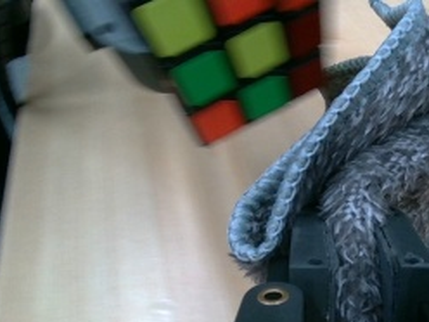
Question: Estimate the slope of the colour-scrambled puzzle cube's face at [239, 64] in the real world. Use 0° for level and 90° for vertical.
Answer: 85 deg

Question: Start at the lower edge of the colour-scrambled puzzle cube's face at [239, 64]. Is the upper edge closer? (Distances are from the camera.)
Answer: yes

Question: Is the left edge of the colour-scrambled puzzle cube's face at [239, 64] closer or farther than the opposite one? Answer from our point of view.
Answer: closer

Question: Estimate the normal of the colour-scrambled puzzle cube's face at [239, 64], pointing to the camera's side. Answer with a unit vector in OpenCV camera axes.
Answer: (0.36, 0.53, -0.76)

